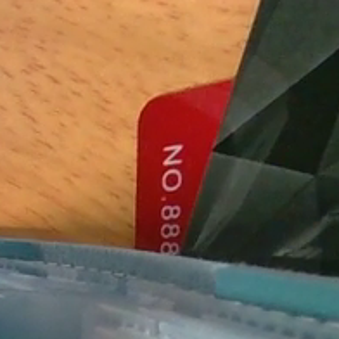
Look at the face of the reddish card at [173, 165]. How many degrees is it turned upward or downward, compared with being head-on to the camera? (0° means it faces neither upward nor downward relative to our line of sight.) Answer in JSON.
{"direction": "up", "degrees": 8}

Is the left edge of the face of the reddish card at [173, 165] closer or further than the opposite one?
further

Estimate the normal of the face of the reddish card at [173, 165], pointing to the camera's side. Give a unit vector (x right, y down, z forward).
(-0.58, -0.11, -0.81)

